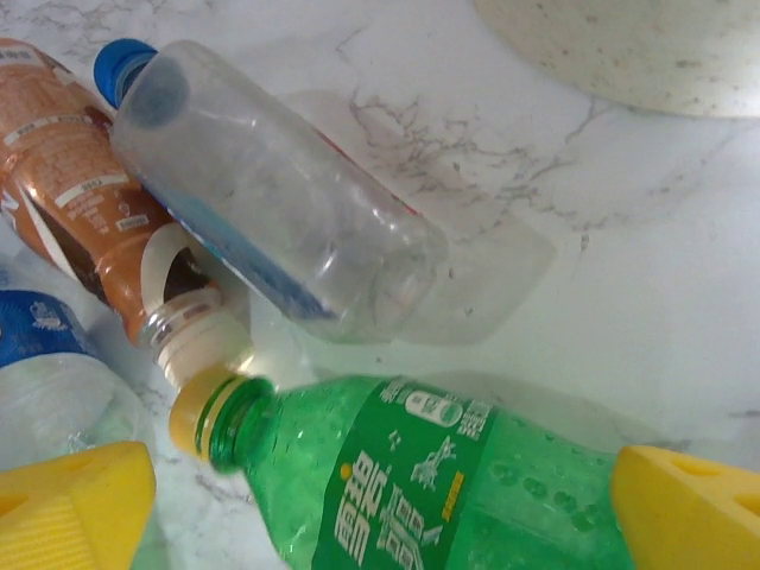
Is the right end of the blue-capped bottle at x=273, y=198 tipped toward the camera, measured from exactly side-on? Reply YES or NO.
YES
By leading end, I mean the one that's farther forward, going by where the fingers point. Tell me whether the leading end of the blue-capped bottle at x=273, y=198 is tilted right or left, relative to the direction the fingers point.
Left.
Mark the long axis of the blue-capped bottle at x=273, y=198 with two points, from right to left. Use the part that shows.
x=405, y=323 and x=108, y=43
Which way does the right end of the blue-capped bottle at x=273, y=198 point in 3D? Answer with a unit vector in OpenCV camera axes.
[0.69, 0.64, -0.32]
